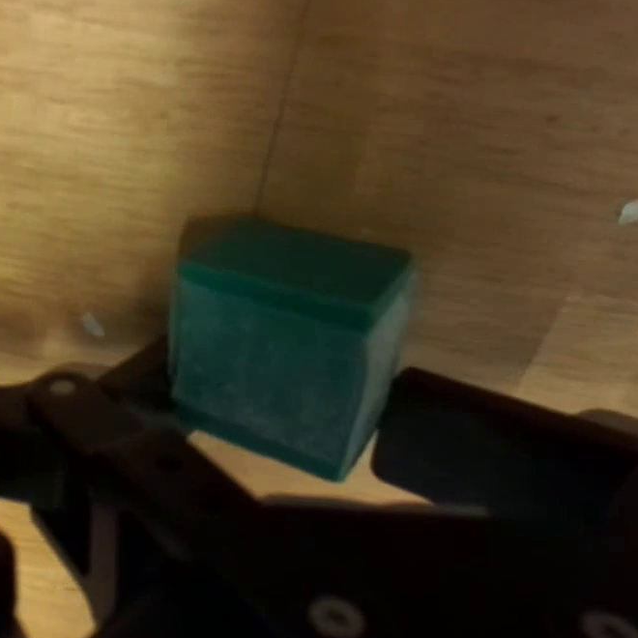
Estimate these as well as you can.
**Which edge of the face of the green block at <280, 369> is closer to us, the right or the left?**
Right.

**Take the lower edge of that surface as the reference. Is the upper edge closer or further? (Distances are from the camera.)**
Closer.

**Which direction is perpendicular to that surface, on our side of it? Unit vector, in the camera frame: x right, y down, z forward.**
x=-0.18, y=0.45, z=-0.88

